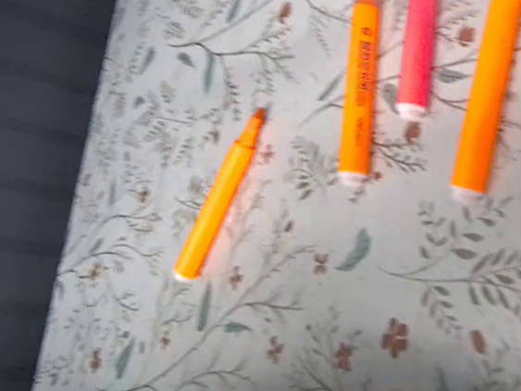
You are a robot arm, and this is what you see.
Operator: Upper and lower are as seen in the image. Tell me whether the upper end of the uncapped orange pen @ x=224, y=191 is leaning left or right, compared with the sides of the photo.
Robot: Right.
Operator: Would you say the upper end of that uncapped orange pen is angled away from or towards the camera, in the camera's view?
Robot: Towards the camera.
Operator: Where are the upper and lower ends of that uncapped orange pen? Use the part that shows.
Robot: x=262, y=109 and x=183, y=279
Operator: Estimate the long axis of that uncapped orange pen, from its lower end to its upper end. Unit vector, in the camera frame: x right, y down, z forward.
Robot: x=0.42, y=-0.87, z=-0.26
